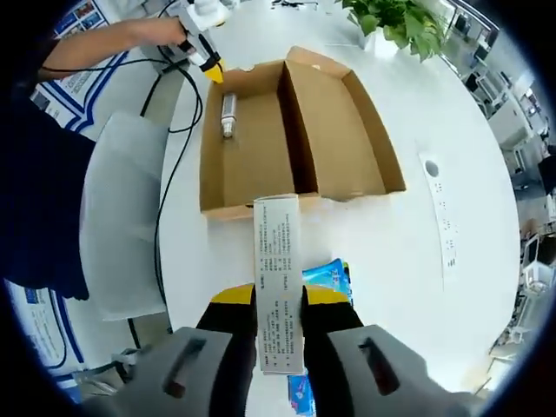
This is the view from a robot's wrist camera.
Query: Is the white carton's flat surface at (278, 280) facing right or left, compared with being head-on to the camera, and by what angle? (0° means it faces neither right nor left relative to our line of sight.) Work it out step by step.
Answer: Normal (right, down, forward): x=-0.08, y=-0.27, z=-0.96
Result: 5° left
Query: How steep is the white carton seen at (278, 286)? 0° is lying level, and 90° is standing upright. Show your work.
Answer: Ends: upper (275, 195); lower (281, 374)
Axis, lower to upper (right, down, forward): x=-0.03, y=-0.96, z=0.27
Up: x=-0.09, y=-0.21, z=-0.97
Result: 3°
